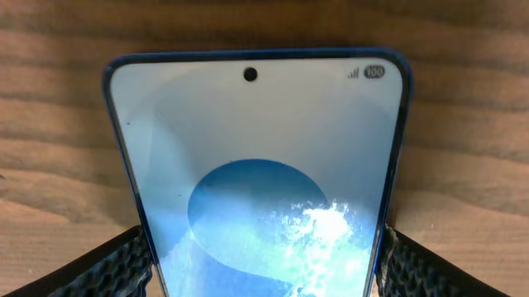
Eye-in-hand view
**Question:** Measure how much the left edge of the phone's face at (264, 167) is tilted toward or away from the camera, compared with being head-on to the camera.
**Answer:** 2° away from the camera

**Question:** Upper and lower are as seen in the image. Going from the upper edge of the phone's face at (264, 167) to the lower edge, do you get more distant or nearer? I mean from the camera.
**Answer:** more distant

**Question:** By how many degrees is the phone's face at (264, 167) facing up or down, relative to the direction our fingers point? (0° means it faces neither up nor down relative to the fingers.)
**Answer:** 3° up

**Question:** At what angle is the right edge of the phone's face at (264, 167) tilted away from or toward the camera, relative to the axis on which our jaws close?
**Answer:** 2° toward the camera

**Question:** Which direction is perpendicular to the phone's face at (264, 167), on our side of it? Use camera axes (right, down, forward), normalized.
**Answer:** x=-0.04, y=0.40, z=-0.92

